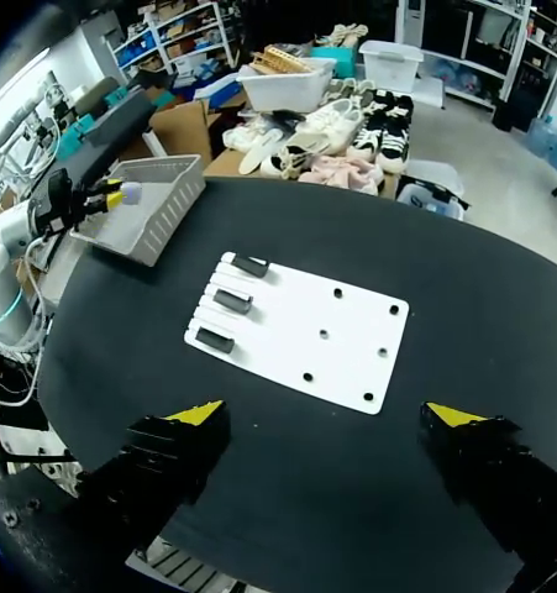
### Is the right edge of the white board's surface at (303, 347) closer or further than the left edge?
closer

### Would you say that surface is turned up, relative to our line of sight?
yes

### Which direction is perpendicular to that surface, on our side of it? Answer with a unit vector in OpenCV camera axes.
(-0.23, -0.38, -0.90)

